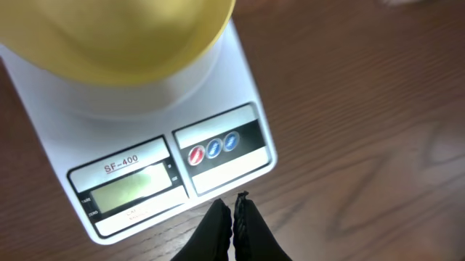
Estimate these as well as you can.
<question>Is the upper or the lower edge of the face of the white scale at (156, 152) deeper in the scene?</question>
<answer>Lower</answer>
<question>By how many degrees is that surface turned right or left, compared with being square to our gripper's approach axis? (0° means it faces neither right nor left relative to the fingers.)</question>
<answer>19° right</answer>
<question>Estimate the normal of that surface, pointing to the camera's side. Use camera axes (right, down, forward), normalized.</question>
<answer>[0.30, 0.10, -0.95]</answer>
